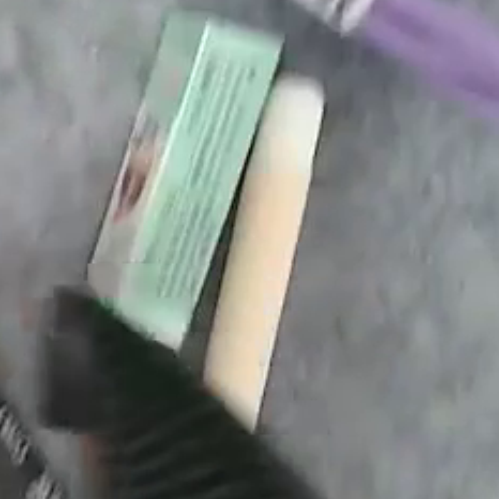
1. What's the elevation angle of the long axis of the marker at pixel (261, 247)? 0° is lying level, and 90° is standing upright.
1°
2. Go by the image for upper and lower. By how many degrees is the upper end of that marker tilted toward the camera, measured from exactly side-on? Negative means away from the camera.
11
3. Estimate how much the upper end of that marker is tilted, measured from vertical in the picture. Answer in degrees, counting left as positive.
-13
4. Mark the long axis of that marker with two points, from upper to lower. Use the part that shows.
(300, 76) and (223, 419)
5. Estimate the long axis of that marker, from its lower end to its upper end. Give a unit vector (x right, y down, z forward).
[0.22, -0.96, -0.19]
